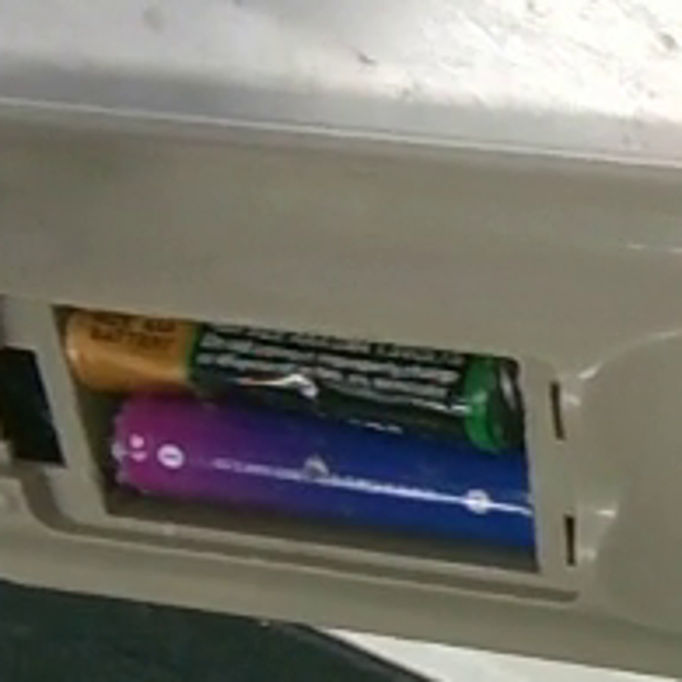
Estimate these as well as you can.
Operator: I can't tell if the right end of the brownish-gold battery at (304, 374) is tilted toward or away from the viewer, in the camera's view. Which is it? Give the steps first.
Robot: Ends: right (523, 406); left (59, 339)
Axis, left to right (right, down, forward): (0.85, 0.10, -0.52)
Result: toward
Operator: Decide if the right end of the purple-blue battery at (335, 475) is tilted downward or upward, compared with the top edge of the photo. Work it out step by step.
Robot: Ends: right (539, 505); left (111, 441)
Result: down
